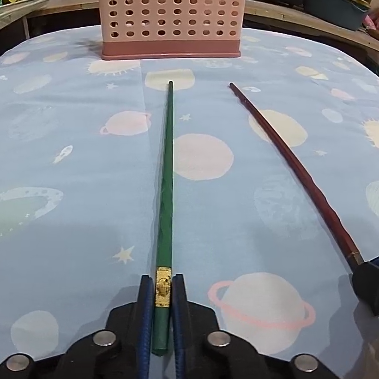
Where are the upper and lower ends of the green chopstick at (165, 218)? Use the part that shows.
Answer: (170, 80) and (160, 355)
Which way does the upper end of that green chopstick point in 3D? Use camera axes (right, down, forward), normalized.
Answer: x=-0.03, y=-0.70, z=0.71
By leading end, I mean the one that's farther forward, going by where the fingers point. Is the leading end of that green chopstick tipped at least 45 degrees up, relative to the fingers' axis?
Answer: no
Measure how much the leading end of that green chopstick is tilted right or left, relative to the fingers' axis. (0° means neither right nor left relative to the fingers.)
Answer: right by 3 degrees
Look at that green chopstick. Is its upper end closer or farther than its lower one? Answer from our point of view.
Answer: farther
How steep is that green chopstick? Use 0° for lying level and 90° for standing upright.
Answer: 2 degrees
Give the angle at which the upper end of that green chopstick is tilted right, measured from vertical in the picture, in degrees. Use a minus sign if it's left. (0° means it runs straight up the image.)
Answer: 2
